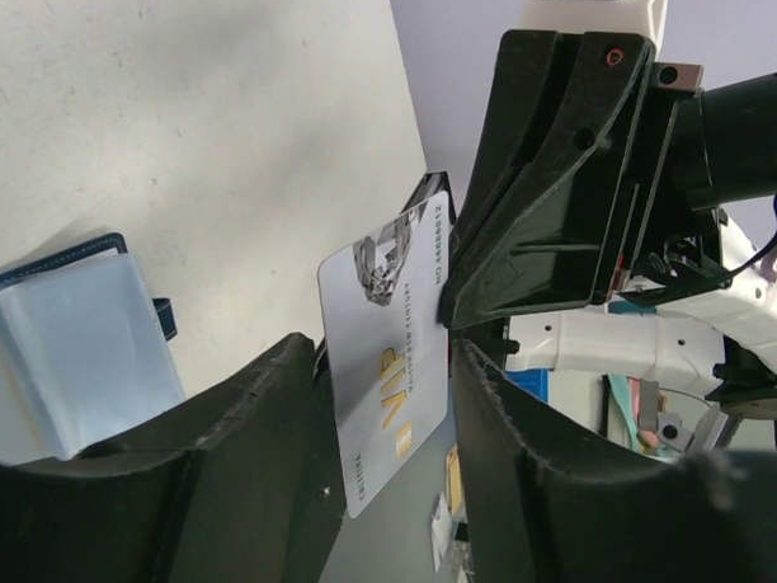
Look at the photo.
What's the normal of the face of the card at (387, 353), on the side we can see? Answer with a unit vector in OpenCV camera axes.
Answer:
(0.77, 0.27, -0.58)
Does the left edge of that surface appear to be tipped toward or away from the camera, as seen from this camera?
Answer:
toward
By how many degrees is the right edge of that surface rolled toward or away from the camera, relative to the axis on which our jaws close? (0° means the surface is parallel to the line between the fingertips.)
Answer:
52 degrees away
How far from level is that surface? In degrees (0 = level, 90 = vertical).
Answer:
20 degrees
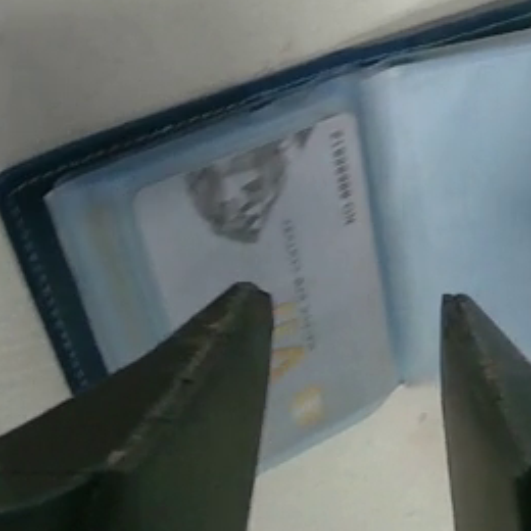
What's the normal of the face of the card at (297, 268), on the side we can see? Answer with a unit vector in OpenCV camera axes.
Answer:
(0.30, 0.45, -0.84)
